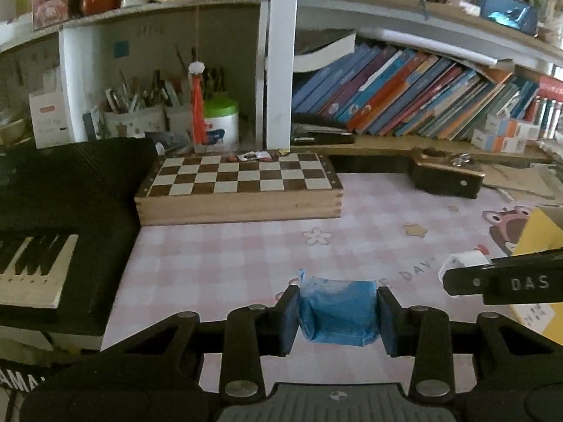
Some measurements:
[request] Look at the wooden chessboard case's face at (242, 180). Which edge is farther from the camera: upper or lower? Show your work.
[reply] Normal (right, down, forward): x=0.00, y=-0.83, z=-0.55
Result: Upper
